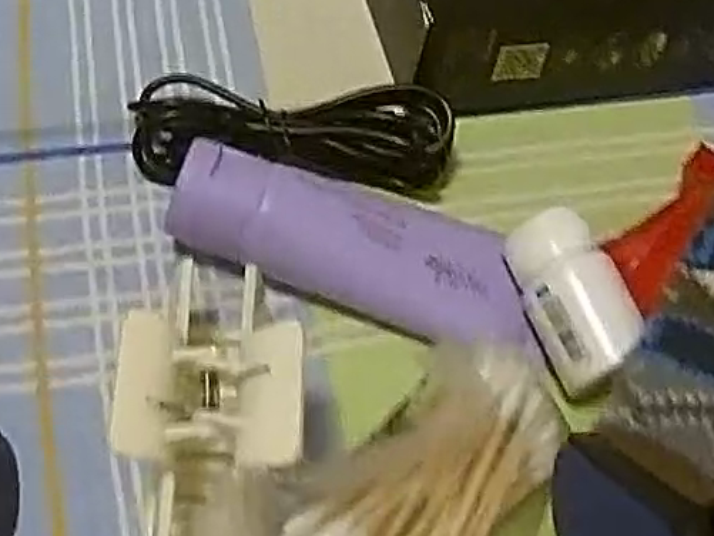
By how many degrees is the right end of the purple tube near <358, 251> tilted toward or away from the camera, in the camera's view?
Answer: away by 9 degrees
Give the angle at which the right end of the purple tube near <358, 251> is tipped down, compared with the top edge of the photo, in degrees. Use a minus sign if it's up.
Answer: 20
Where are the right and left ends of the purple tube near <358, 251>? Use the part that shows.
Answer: <542, 318> and <175, 183>
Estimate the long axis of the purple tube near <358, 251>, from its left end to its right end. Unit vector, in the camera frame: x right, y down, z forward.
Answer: (0.93, 0.34, 0.15)
